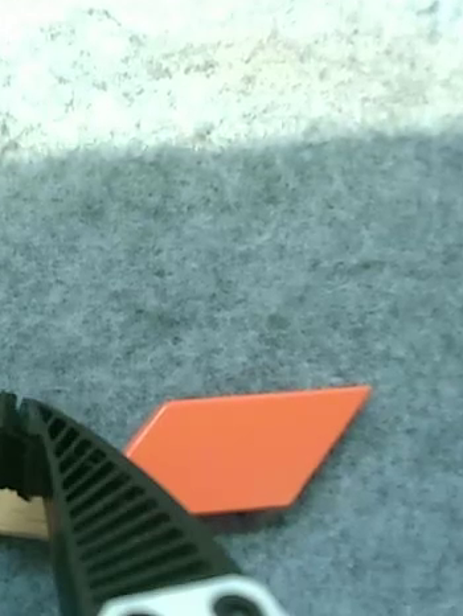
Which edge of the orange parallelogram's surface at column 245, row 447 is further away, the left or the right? The right edge.
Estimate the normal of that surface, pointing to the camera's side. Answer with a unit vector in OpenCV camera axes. [0.30, -0.18, -0.94]
